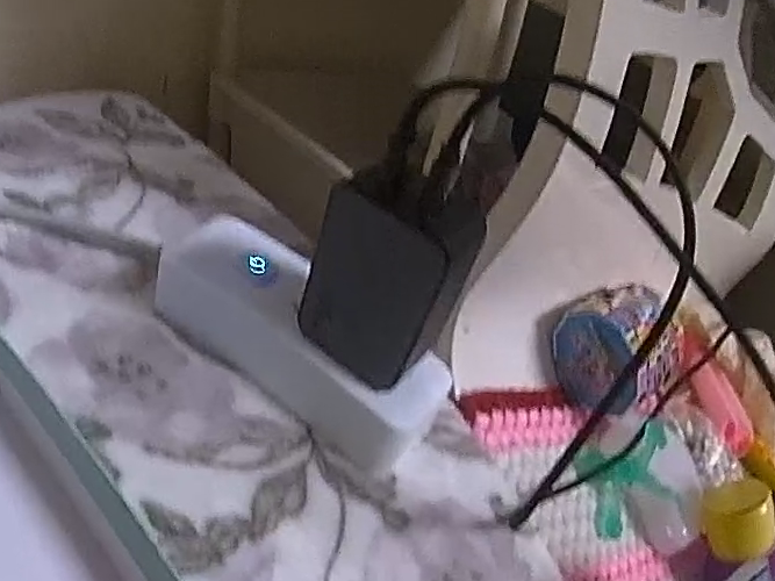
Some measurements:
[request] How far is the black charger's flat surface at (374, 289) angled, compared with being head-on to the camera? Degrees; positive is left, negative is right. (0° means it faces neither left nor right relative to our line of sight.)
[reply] 29
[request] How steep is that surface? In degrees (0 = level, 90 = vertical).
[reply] 86 degrees
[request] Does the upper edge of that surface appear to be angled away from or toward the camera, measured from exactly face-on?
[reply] toward
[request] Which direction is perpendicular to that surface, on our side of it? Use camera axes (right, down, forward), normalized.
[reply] [-0.43, 0.41, -0.80]
